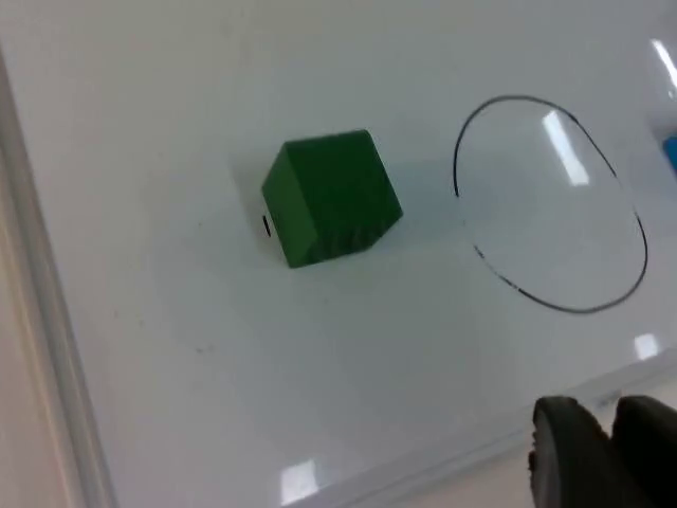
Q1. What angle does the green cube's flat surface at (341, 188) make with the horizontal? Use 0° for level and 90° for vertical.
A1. 4°

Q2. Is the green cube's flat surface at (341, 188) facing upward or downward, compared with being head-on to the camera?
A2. Up

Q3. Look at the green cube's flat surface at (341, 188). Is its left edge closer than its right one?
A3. Yep

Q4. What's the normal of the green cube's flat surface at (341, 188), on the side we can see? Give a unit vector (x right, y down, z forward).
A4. [0.32, -0.33, -0.89]

